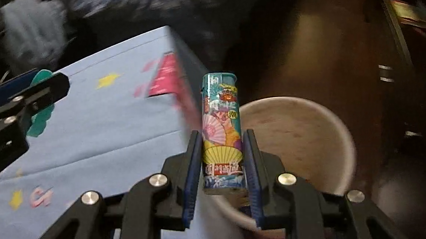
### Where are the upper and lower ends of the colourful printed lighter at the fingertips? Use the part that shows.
(220,72) and (223,194)

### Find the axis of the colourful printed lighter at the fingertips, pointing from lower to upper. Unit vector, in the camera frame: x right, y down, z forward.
x=0.01, y=-0.84, z=0.54

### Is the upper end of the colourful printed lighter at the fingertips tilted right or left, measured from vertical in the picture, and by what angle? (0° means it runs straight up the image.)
1 degree left.

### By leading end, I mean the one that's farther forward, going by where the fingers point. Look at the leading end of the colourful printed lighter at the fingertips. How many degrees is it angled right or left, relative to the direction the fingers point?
2 degrees left.

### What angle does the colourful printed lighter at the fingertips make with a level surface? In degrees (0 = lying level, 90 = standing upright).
6 degrees.

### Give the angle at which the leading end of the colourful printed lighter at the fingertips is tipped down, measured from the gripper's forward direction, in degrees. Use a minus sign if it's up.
-32

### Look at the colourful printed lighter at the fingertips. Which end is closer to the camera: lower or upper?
The lower end.

